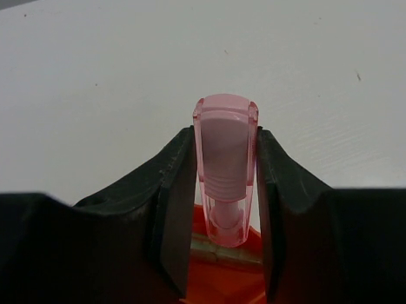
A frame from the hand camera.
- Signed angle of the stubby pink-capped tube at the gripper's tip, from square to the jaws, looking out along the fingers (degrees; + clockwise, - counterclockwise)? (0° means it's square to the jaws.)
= 0
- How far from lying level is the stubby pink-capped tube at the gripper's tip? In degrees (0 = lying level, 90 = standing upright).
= 63 degrees
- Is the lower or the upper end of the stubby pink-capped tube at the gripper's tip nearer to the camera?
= the upper end
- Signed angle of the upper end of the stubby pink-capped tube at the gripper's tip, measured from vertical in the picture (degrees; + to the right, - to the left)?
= -3
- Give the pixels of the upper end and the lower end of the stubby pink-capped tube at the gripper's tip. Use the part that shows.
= 223,94 and 231,247
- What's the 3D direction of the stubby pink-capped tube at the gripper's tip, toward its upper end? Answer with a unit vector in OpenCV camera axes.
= x=-0.08, y=-0.70, z=-0.71
